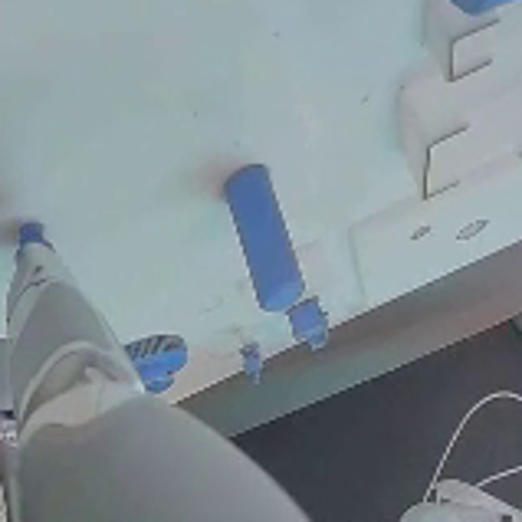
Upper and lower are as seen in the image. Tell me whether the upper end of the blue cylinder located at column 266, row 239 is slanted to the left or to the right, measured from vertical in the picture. To the left.
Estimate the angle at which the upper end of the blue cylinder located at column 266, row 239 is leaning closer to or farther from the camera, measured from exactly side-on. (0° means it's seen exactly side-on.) 25 deg farther from the camera.
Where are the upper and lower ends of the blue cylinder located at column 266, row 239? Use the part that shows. column 241, row 168 and column 288, row 309
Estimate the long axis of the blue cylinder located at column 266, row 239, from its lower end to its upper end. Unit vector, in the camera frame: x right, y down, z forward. x=-0.34, y=-0.86, z=0.39
